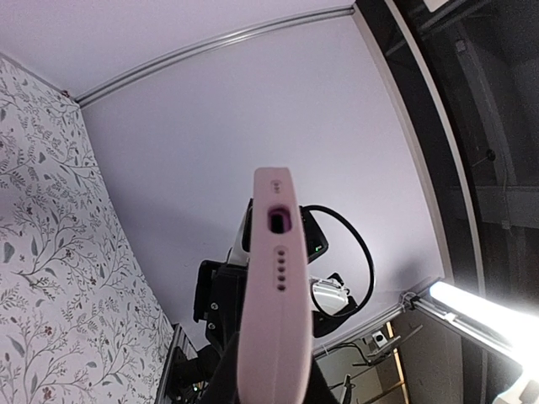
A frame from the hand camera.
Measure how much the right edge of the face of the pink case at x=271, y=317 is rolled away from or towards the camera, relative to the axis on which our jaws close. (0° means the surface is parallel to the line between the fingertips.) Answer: 0°
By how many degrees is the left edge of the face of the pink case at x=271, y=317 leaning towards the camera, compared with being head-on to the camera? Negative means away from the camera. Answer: 1
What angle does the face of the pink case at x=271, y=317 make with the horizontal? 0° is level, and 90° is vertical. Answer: 80°
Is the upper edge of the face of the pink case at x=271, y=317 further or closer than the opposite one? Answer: further
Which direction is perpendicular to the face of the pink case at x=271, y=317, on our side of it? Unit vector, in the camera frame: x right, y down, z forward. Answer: [0.00, -0.67, -0.74]
